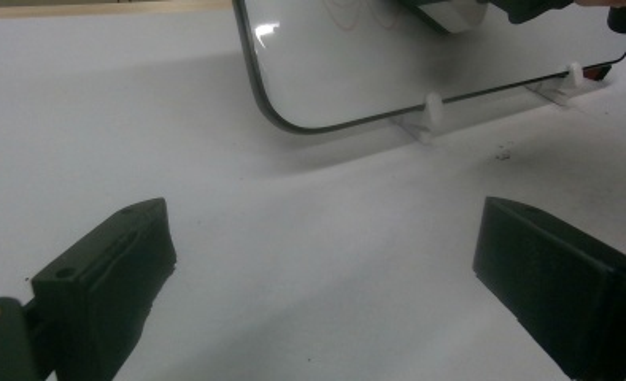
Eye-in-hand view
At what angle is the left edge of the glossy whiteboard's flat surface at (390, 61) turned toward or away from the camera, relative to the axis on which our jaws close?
Toward by 24°
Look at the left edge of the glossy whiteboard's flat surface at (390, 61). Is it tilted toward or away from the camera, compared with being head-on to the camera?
Toward
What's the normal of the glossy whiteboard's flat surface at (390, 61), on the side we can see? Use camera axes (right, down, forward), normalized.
(0.46, 0.07, -0.88)
